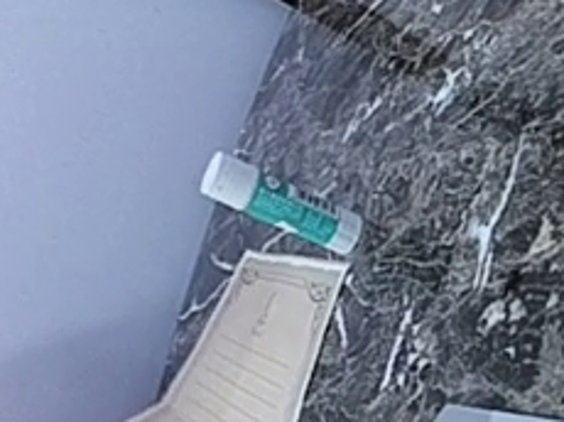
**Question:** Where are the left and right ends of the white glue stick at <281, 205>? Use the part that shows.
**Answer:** <207, 169> and <357, 240>

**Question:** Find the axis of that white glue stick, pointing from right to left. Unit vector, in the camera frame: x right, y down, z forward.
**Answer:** [-0.87, -0.40, -0.29]

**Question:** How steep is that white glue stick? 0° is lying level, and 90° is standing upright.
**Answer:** 89 deg.

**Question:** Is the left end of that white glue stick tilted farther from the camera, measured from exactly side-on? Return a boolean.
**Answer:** False

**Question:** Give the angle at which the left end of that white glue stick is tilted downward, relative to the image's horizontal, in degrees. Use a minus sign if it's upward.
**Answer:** -25

